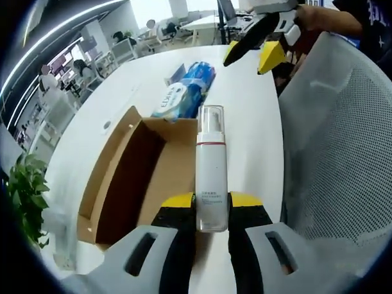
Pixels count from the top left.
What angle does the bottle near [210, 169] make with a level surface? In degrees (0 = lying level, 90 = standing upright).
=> 13 degrees
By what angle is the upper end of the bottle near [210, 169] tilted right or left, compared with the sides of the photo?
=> 1 degree left
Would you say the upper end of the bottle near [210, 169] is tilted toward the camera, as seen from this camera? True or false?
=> False
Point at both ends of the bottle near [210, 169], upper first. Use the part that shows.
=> [209, 105] and [211, 232]
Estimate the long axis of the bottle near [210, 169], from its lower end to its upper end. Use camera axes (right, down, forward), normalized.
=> [0.02, -0.95, 0.30]
